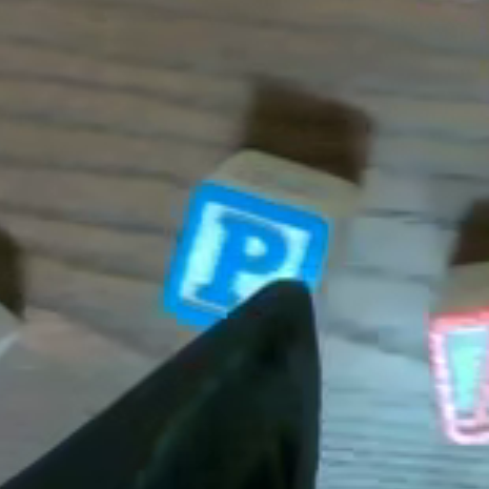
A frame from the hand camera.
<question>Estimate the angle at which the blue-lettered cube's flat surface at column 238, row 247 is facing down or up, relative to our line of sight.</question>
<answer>down by 17°</answer>
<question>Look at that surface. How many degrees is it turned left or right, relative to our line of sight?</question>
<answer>left by 17°</answer>
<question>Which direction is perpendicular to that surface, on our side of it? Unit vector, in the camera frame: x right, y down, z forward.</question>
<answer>x=-0.27, y=0.28, z=-0.92</answer>
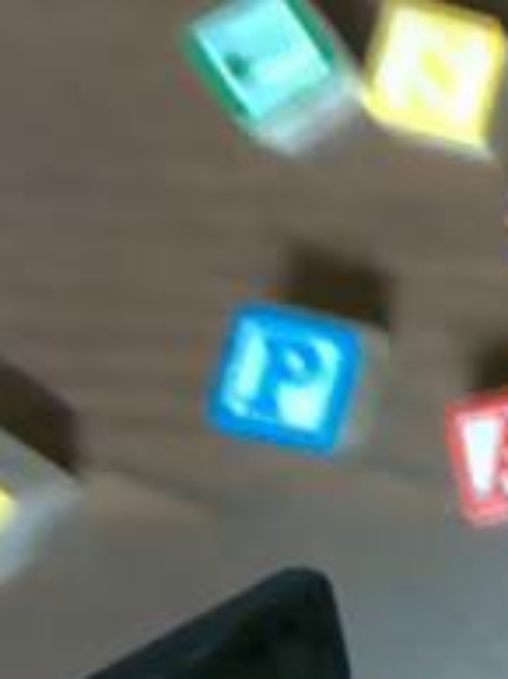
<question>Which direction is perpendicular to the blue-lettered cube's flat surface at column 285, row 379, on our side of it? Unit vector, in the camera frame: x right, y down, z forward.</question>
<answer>x=-0.34, y=-0.02, z=-0.94</answer>
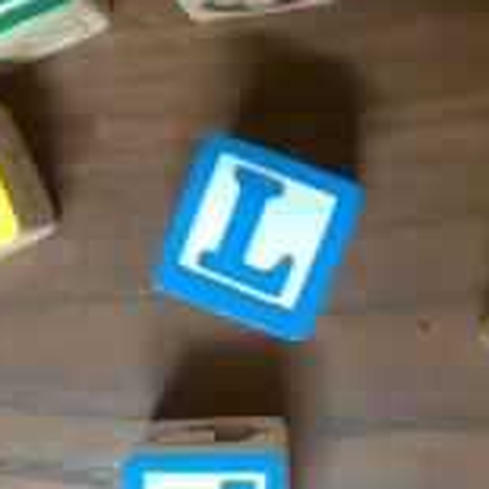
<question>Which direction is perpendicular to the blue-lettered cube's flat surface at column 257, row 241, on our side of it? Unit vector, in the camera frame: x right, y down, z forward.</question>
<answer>x=-0.07, y=0.05, z=-1.00</answer>
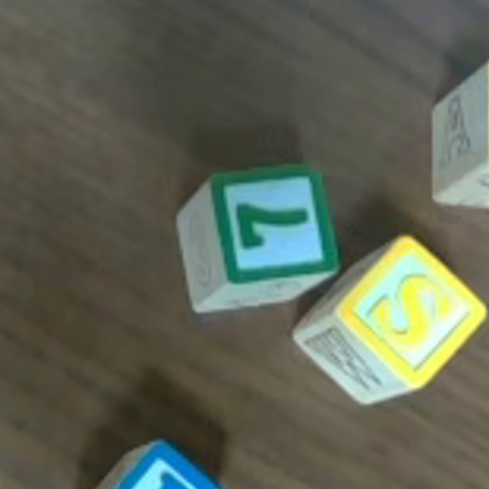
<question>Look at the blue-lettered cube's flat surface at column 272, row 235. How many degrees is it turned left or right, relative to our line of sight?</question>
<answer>right by 21°</answer>
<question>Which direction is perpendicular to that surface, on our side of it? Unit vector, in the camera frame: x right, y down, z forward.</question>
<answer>x=0.32, y=-0.29, z=-0.90</answer>
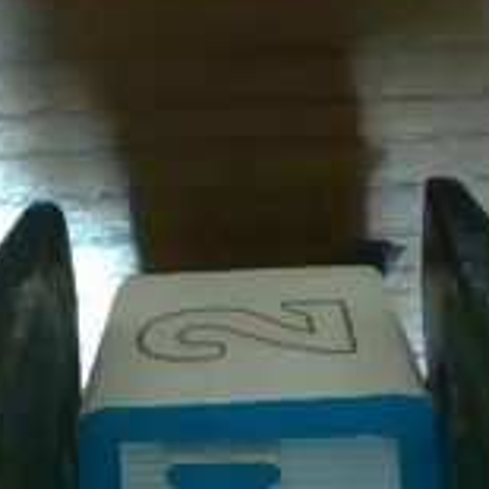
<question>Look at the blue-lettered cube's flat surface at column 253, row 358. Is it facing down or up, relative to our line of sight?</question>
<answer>up</answer>
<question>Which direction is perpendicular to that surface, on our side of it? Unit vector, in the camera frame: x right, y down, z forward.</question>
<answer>x=-0.04, y=-0.95, z=-0.31</answer>
